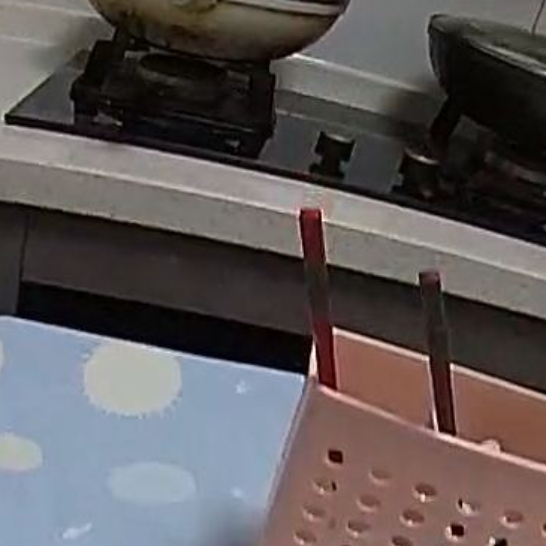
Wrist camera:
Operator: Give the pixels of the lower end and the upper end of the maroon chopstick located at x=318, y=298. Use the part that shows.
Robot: x=329, y=389 and x=308, y=206
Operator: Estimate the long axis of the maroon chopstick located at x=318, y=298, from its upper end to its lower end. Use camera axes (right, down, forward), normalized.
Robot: [0.12, 0.81, 0.57]
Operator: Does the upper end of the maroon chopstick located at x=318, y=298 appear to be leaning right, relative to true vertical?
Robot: nope
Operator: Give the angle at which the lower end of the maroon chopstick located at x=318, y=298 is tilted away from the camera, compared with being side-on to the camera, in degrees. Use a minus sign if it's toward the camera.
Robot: 37
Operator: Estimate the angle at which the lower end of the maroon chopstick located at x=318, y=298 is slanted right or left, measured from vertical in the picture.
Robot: 6° right
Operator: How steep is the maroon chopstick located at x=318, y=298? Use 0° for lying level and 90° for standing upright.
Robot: 64°
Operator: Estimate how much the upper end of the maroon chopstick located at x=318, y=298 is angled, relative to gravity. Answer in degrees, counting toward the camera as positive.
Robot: 17
